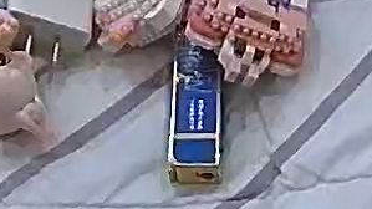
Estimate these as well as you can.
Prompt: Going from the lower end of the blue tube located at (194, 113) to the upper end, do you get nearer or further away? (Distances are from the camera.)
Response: Further away.

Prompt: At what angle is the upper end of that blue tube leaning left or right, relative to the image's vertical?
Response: 3 degrees right.

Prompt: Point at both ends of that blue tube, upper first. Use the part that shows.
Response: (198, 39) and (190, 186)

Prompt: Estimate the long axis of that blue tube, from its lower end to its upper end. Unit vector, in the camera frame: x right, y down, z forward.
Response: [0.06, -0.86, 0.51]

